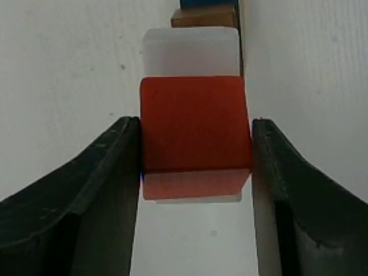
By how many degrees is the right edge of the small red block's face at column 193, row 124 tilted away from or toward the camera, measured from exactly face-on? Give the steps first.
Normal (right, down, forward): (0.01, -0.24, -0.97)
Result: Away by 1 degree
